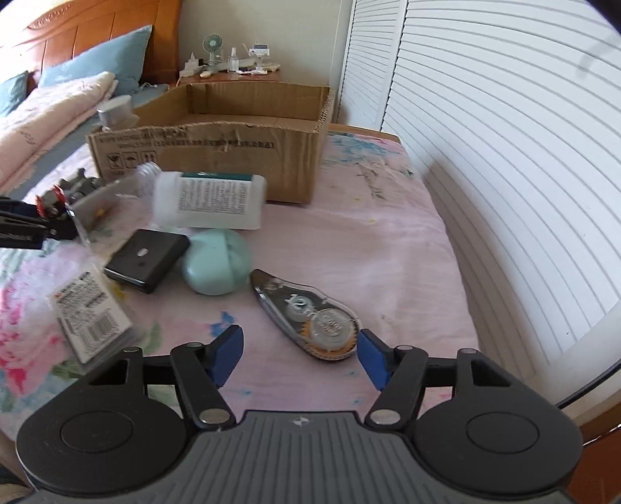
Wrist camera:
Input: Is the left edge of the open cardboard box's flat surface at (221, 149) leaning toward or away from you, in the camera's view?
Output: away from me
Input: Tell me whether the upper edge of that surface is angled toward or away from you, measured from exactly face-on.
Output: toward me
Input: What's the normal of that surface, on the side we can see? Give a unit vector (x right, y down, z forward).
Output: [-0.10, 0.67, -0.74]
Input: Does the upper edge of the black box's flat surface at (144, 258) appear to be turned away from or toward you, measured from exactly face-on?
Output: away from me
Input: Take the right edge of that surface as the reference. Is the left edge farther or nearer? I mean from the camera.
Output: farther
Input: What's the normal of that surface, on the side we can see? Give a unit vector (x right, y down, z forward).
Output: [-0.14, -0.68, -0.72]
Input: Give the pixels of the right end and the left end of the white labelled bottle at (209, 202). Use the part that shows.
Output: (265, 207) and (153, 198)
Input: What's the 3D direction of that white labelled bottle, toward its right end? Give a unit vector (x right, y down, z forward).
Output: [0.98, 0.11, 0.13]
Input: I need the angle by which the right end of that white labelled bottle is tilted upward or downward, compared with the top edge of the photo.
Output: downward by 5°
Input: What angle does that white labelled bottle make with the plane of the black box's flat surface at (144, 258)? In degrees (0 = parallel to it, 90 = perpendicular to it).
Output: 18°
